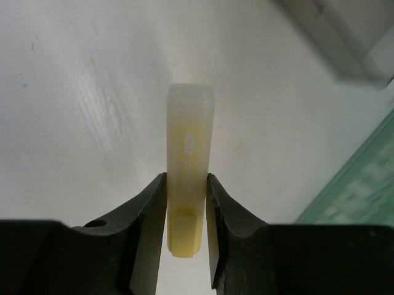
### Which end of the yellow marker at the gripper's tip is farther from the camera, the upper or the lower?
lower

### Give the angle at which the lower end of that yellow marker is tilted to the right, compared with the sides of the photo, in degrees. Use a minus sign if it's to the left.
-1

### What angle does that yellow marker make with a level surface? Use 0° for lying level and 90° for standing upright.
1°

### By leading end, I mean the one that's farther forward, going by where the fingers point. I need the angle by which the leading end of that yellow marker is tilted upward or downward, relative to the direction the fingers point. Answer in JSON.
{"direction": "up", "degrees": 58}

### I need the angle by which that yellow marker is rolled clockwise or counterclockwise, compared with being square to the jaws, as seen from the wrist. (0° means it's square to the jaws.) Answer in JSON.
{"direction": "CW", "degrees": 2}

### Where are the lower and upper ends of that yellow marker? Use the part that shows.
(184,257) and (188,84)

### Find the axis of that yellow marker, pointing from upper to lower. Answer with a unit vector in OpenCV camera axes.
x=-0.04, y=0.95, z=0.31

